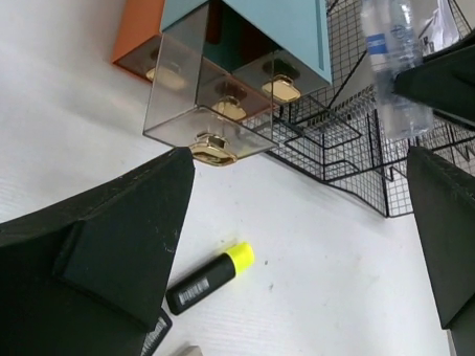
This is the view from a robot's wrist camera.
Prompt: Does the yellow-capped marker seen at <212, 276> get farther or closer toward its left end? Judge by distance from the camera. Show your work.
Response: Ends: left <168, 306>; right <252, 249>
Axis, right to left (right, down, forward): [-0.65, 0.27, -0.71]
Result: closer

